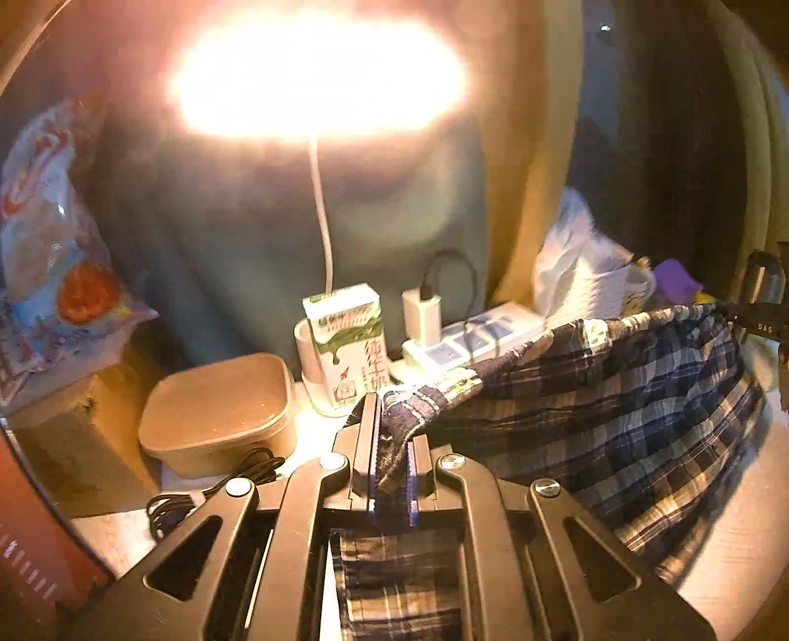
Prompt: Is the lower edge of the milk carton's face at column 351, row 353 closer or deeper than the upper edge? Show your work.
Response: Normal (right, down, forward): (0.40, 0.40, -0.82)
Result: Deeper.

